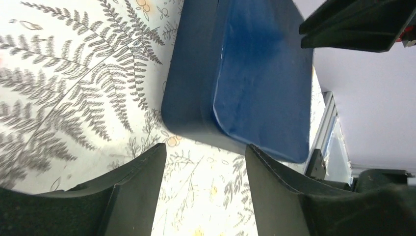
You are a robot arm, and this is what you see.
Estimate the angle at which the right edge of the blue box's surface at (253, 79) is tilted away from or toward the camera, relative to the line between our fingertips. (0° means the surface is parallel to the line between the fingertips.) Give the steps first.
Normal (right, down, forward): [0.71, -0.05, -0.70]
Line between the fingertips: [1.00, 0.00, 0.00]
Result: 46 degrees away
